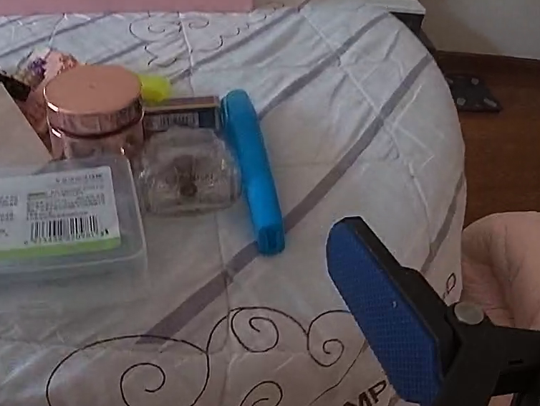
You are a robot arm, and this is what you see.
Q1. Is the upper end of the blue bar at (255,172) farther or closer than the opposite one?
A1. farther

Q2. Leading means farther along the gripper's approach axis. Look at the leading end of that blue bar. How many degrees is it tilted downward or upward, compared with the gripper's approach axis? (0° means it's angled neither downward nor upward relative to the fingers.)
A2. up by 20 deg

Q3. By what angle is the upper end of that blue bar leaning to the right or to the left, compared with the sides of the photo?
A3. left by 14 deg

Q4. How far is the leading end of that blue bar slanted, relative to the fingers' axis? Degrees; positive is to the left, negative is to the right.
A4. -1

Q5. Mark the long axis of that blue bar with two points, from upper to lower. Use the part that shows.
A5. (233,90) and (274,254)

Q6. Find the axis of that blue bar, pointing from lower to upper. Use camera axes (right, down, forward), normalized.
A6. (-0.20, -0.74, 0.64)

